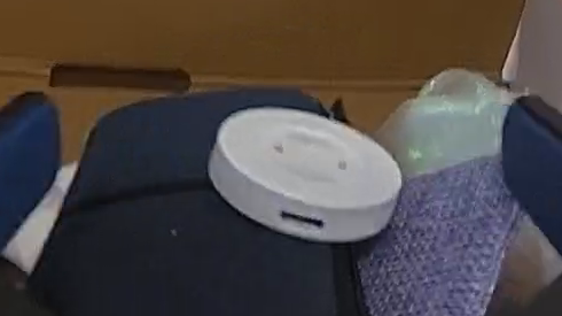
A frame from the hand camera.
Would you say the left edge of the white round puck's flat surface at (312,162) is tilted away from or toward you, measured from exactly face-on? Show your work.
Normal (right, down, forward): x=0.19, y=-0.80, z=-0.56
Result: toward
